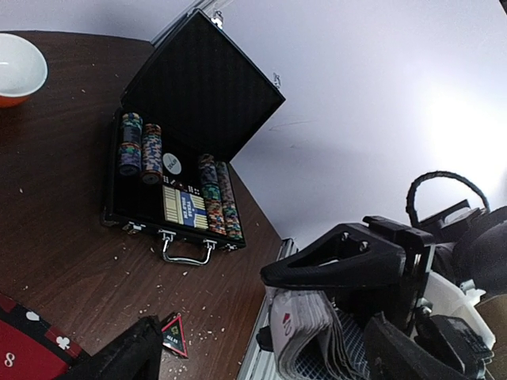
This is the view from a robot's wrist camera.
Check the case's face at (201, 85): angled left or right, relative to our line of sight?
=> right
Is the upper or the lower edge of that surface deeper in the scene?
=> the lower edge
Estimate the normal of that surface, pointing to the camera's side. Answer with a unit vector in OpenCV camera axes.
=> x=0.50, y=0.62, z=-0.60
